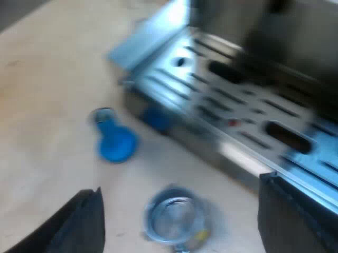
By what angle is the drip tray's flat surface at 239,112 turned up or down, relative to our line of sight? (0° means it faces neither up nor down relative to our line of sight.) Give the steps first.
Normal (right, down, forward): x=-0.18, y=-0.57, z=-0.80
Result: up by 37 degrees
